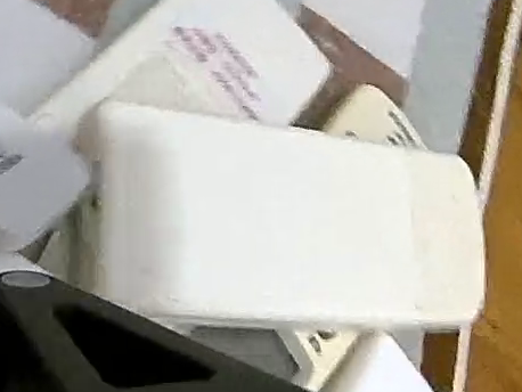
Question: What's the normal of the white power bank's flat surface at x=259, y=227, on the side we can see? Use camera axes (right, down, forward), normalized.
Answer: (0.57, -0.28, -0.77)

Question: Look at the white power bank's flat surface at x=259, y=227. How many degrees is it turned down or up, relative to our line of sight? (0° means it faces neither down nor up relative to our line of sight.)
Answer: 17 degrees up

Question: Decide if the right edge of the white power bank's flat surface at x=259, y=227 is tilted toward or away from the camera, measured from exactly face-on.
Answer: away from the camera

